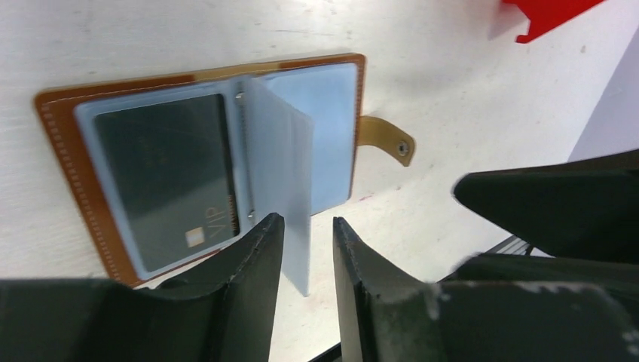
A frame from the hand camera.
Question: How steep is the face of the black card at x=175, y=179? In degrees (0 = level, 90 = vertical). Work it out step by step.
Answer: Normal (right, down, forward): x=0.58, y=0.46, z=-0.67
Up: x=0.59, y=0.44, z=-0.68
Result: 1°

